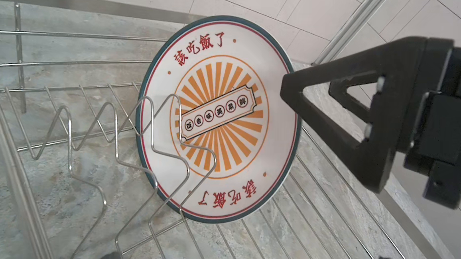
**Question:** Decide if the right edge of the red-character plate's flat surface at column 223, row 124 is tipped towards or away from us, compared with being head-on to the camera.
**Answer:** towards

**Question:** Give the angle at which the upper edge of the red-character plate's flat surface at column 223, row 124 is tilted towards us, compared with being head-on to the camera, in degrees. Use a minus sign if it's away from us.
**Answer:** -5

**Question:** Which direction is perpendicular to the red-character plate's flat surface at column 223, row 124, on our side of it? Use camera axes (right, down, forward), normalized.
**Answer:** [-0.48, -0.07, -0.88]

